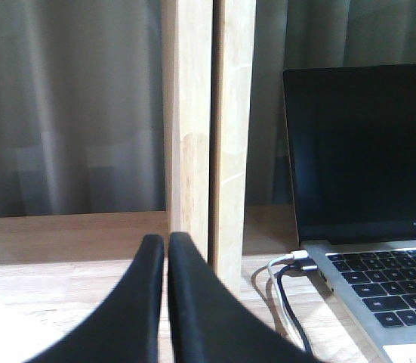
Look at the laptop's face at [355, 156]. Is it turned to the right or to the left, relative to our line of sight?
to the right

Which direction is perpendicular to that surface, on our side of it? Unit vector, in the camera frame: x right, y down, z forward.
[0.15, -0.06, -0.99]

